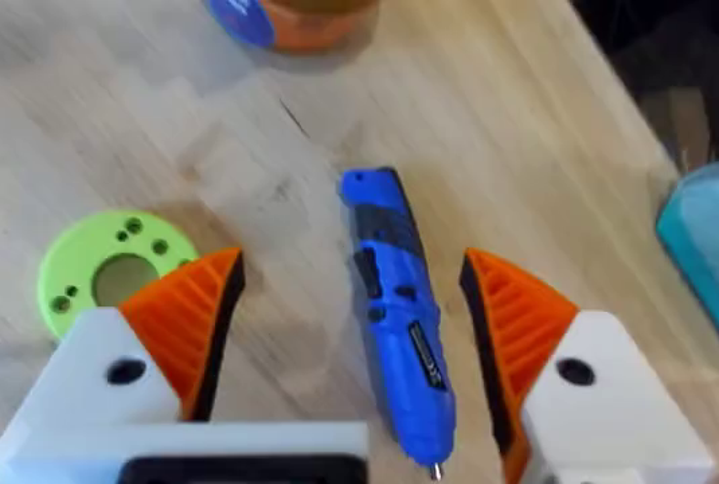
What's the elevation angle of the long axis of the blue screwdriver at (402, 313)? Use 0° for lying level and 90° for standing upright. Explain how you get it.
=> Ends: upper (371, 165); lower (436, 479)
Axis, lower to upper (right, down, forward): [-0.20, -0.98, 0.08]
Up: [0.40, -0.09, -0.91]
Result: 4°.
